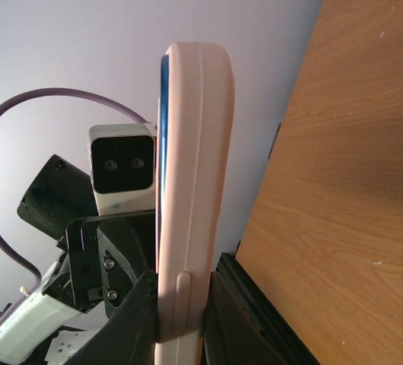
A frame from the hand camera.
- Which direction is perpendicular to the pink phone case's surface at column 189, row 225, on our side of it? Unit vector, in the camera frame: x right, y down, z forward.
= [0.18, 0.31, -0.93]
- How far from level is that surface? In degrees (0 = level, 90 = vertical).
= 87 deg.
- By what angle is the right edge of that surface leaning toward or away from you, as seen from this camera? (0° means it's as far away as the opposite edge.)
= Away by 9 deg.
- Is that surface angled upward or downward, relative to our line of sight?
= Down.
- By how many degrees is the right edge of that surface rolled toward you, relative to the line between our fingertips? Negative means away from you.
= -7
